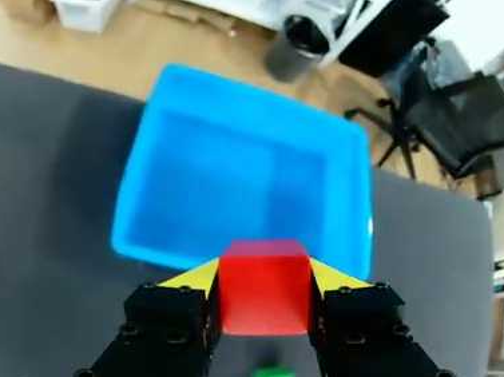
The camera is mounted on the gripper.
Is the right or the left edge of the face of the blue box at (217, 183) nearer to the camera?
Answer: The left edge
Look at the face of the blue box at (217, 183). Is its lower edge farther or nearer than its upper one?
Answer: Nearer
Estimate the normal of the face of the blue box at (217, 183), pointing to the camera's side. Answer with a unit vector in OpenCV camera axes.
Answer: x=0.37, y=-0.22, z=-0.90
